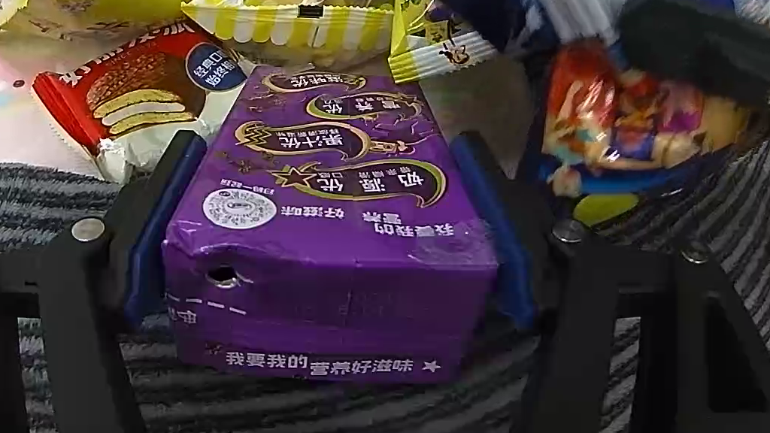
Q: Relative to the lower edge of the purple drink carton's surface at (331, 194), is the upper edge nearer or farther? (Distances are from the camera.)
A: farther
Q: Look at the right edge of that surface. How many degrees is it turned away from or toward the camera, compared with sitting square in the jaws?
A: 5 degrees away from the camera
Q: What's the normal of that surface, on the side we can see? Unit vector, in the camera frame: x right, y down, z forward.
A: x=0.14, y=-0.80, z=-0.58
